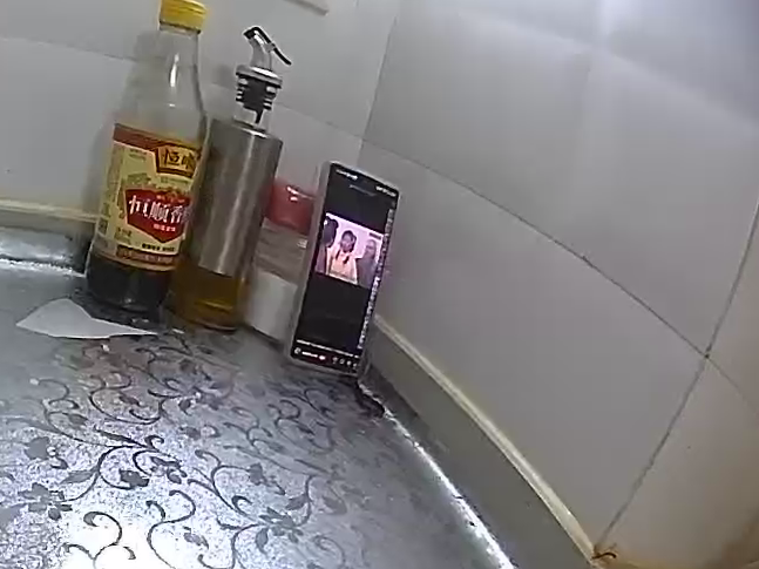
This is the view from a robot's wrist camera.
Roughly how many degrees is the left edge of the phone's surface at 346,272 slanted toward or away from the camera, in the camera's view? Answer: Toward the camera by 38 degrees
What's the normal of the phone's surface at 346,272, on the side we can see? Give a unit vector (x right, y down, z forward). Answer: [0.63, 0.22, -0.74]
